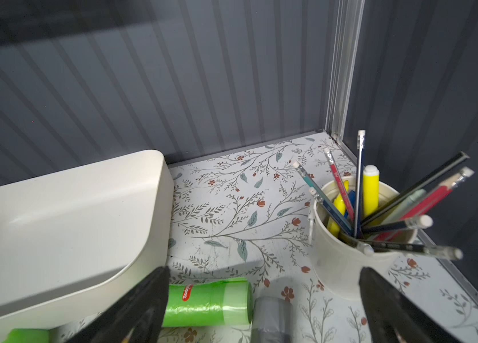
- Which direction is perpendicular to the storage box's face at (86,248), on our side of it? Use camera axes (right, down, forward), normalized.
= (-0.17, -0.73, -0.66)
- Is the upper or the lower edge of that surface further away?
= the upper edge
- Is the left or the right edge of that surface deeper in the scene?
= the left edge
